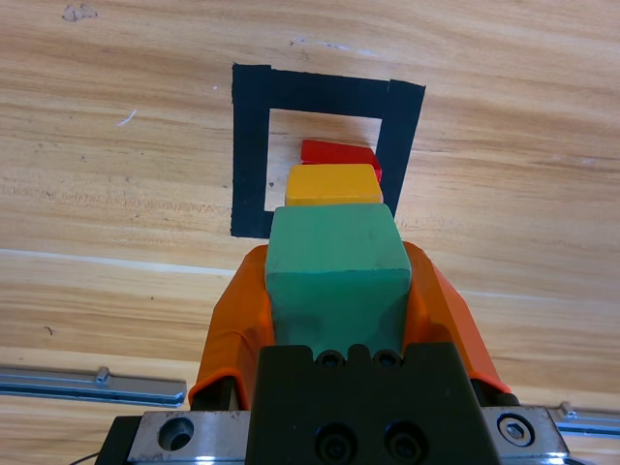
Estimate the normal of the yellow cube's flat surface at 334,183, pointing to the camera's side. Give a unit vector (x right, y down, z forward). (-0.05, -0.84, -0.54)
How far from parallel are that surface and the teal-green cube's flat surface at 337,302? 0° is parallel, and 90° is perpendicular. 87°
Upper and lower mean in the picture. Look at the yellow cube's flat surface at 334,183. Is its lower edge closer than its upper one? yes
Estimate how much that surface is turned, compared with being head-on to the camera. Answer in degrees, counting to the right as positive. -2
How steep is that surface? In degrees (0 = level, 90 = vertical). 85°
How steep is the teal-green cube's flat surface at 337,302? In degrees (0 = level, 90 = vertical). 2°
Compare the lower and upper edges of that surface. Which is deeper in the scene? the lower edge
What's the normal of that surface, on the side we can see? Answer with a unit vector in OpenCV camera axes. (-0.02, 0.50, -0.87)
